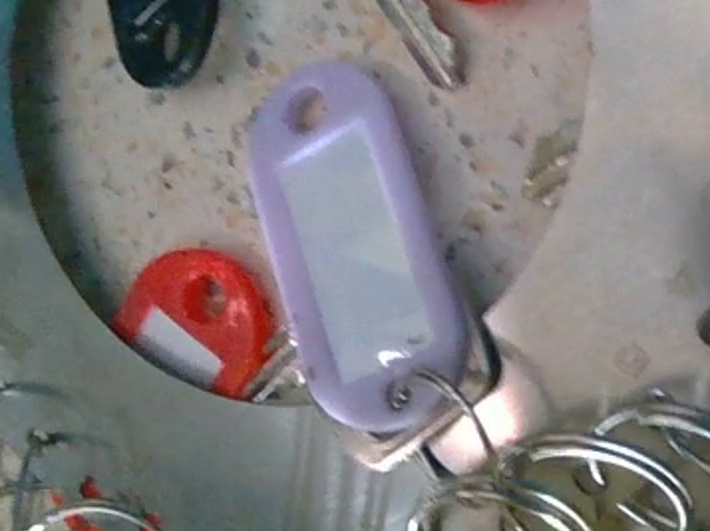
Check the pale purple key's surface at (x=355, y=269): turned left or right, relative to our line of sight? left
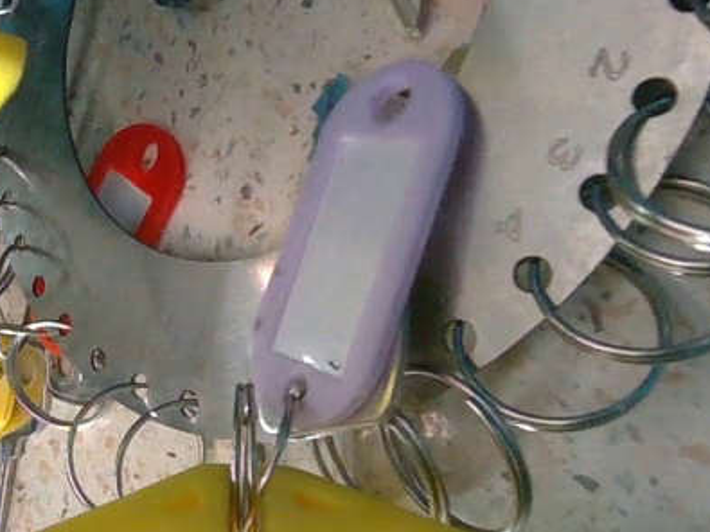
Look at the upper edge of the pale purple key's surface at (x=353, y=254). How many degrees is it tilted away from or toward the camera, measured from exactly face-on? away by 12 degrees
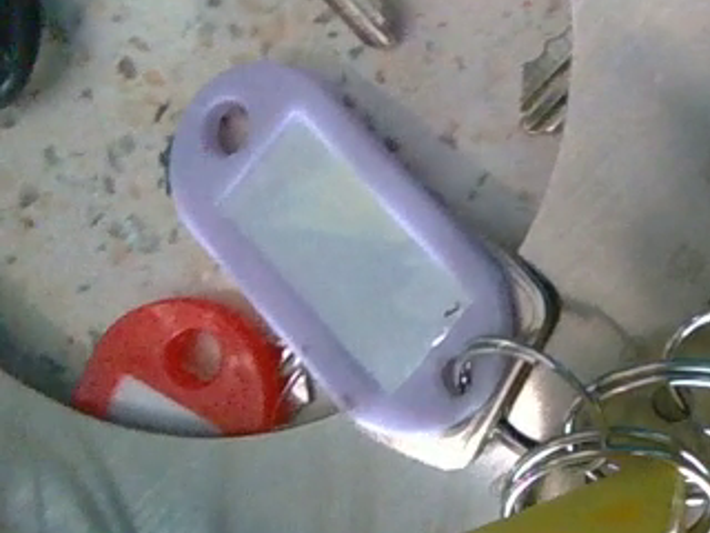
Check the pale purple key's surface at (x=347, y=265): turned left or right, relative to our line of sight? left
